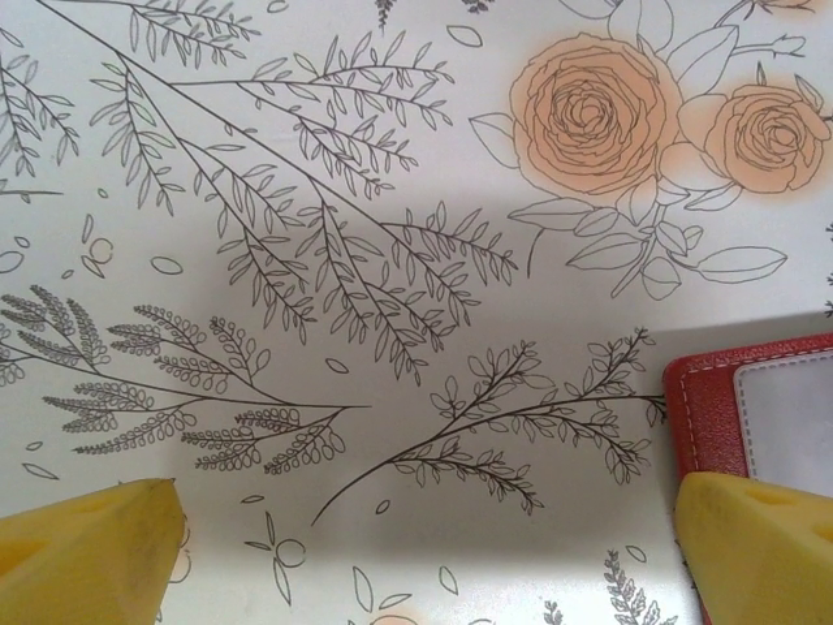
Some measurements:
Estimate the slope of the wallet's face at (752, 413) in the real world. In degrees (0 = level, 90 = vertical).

1°.

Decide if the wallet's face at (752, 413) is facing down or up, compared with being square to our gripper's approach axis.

Up.

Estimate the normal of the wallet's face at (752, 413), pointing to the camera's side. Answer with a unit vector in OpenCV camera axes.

(-0.05, -0.06, -1.00)

